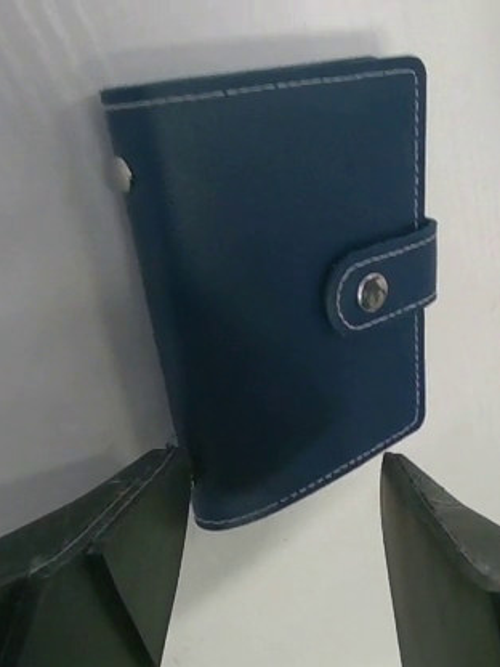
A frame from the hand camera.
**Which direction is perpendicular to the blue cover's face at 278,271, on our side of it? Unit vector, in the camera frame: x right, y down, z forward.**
(0.49, 0.29, -0.82)

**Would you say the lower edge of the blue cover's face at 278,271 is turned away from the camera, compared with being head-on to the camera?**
yes

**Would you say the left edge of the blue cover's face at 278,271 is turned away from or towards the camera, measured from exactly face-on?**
towards the camera

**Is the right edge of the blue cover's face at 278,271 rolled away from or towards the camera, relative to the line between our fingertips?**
away from the camera

